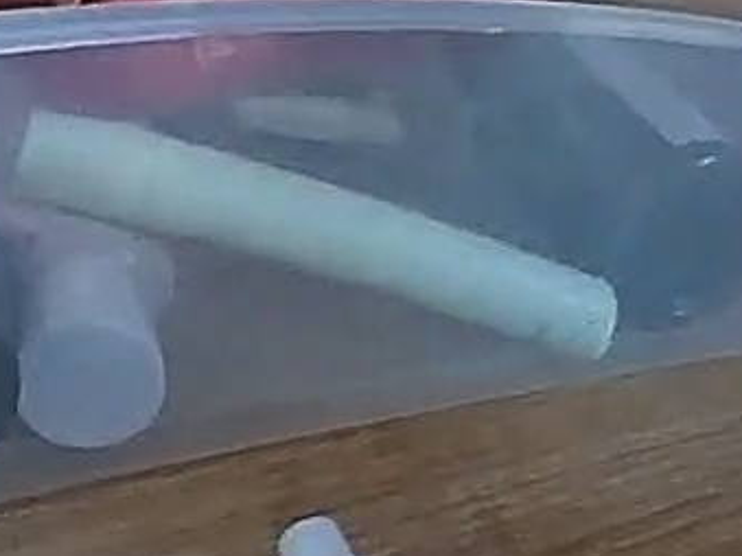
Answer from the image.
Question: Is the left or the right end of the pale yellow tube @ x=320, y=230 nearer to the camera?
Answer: Left.

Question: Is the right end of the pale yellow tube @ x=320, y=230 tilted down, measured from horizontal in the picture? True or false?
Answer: True.

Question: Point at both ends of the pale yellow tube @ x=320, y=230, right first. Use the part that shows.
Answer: x=616, y=331 and x=17, y=149

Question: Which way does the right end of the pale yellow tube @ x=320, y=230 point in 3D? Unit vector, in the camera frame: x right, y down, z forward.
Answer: x=0.61, y=0.16, z=0.77

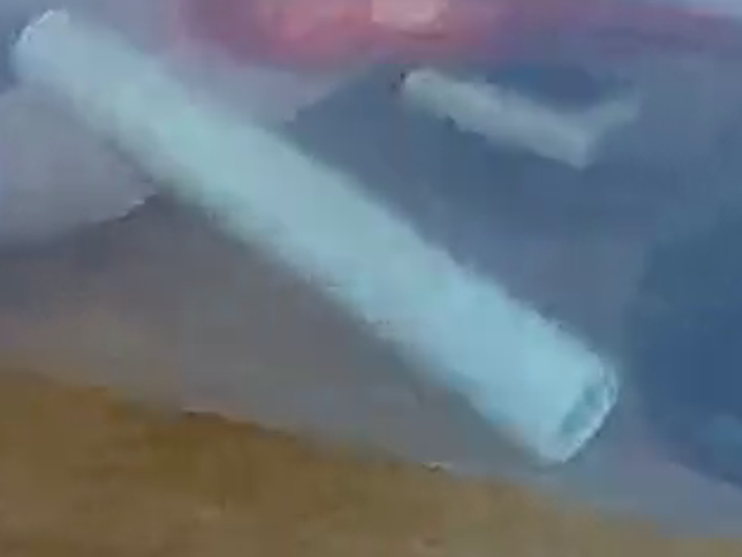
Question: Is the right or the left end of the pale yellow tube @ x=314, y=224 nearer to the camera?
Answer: Left.

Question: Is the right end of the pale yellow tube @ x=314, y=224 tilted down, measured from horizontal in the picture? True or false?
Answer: True.

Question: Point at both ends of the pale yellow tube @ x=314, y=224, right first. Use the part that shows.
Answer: x=595, y=433 and x=24, y=28

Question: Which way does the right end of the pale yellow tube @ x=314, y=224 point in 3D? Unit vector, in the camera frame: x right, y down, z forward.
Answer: x=0.79, y=0.58, z=0.19

